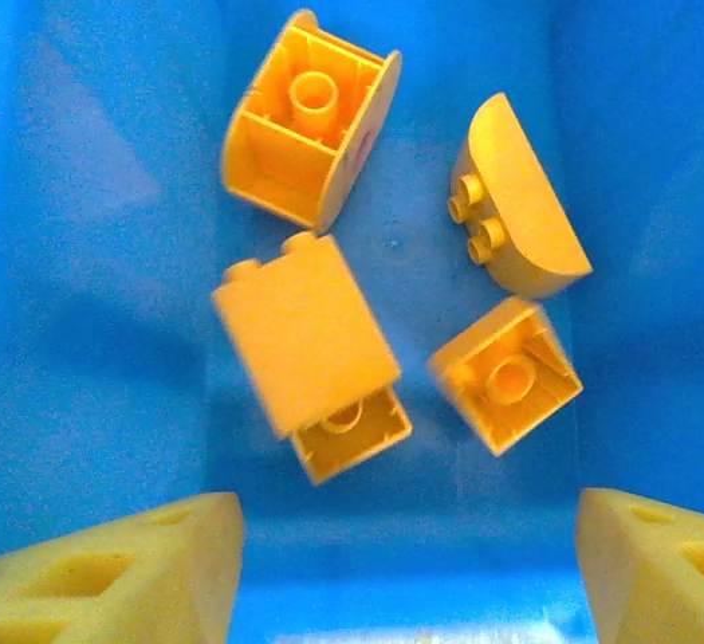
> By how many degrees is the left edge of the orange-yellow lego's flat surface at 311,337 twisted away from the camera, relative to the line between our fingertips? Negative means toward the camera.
-5
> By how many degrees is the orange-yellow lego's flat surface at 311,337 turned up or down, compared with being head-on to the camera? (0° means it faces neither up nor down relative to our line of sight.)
8° up.
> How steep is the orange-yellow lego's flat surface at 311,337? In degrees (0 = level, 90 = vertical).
2°.
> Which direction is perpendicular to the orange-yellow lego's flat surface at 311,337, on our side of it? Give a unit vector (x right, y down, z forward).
[-0.01, -0.18, -0.98]
